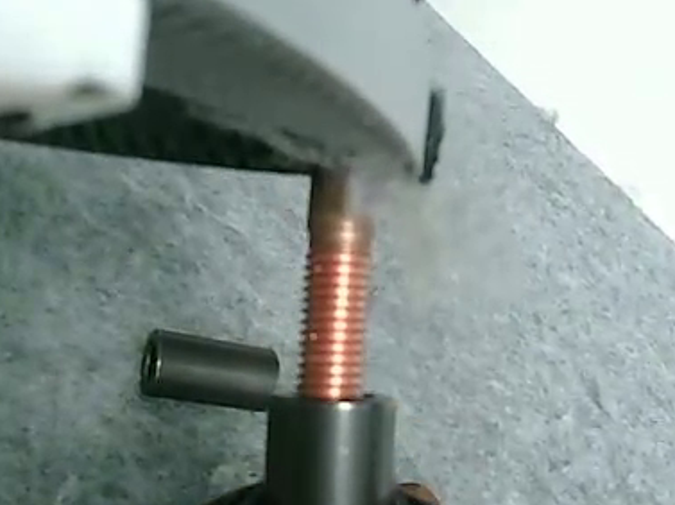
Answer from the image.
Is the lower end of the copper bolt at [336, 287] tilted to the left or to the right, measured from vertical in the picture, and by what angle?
3° to the left.
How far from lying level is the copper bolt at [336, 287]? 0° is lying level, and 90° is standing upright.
44°.
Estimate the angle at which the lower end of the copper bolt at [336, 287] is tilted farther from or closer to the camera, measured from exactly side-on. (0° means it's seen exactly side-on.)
3° farther from the camera.
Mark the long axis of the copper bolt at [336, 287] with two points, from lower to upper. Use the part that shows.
[330, 400] and [341, 171]
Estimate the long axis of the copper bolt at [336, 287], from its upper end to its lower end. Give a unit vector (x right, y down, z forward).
[-0.05, 1.00, 0.00]
